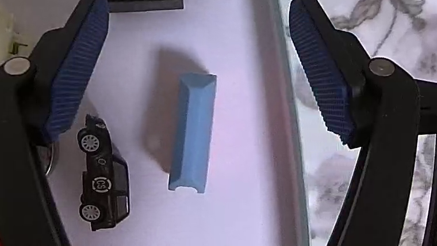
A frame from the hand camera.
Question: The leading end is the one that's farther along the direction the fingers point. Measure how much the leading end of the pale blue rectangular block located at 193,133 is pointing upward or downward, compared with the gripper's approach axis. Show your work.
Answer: Ends: upper 199,72; lower 186,192
Axis, lower to upper (right, down, forward): [0.08, -1.00, -0.06]
Fingers: [-0.06, -0.77, 0.64]
Result: up by 43 degrees

